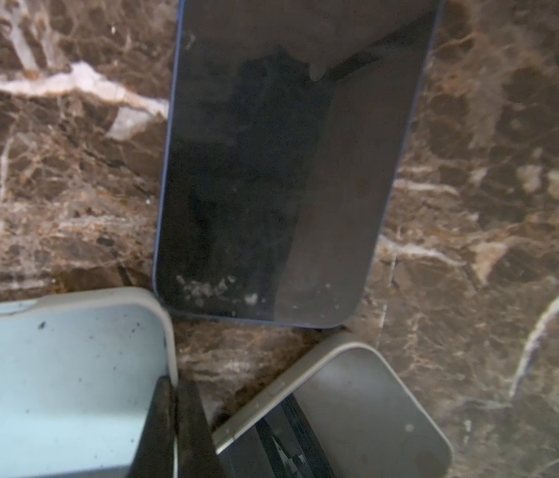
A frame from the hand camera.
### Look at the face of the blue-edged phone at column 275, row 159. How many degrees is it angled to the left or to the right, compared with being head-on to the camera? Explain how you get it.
Normal (right, down, forward): [0.40, 0.20, -0.89]
Result: right by 23°

